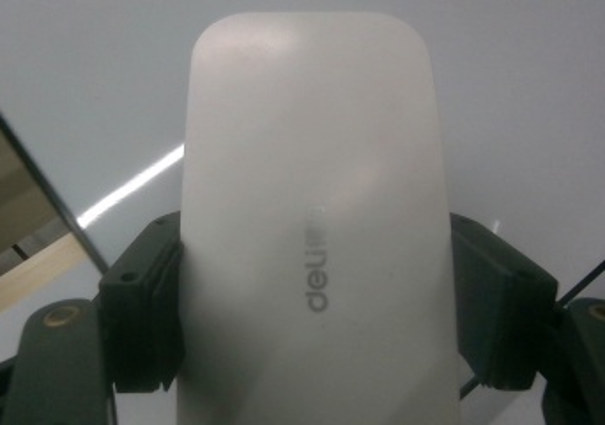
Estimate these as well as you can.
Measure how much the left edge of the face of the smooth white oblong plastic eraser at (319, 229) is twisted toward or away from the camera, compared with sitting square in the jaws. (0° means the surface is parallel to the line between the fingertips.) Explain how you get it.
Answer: Normal (right, down, forward): (0.07, -0.21, -0.98)
Line between the fingertips: (1.00, 0.00, 0.08)
Result: 1° away from the camera
